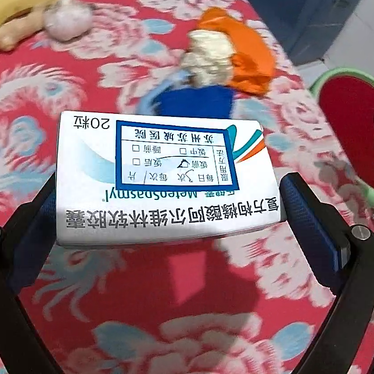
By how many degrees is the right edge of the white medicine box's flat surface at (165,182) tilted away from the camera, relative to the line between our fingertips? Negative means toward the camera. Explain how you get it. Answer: Normal (right, down, forward): [0.33, -0.28, -0.90]
Line between the fingertips: [1.00, 0.00, 0.04]
Result: 17
